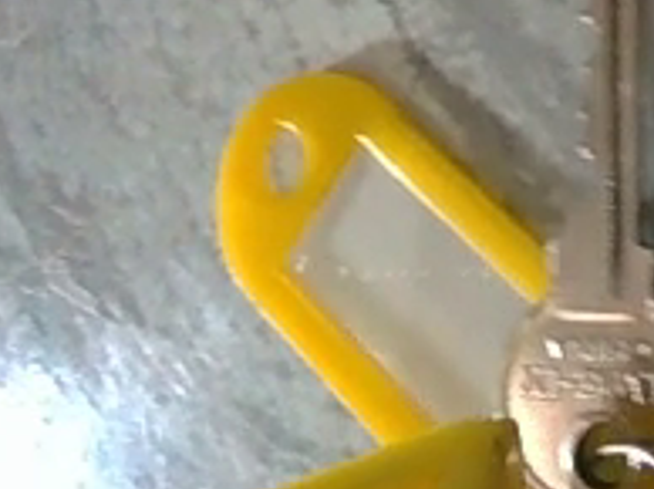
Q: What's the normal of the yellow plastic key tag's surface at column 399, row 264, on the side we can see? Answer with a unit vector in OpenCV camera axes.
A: (-0.67, 0.17, -0.73)
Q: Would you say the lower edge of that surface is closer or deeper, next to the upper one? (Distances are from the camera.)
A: deeper
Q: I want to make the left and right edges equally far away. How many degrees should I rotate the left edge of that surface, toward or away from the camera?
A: turn it 40 degrees toward the camera
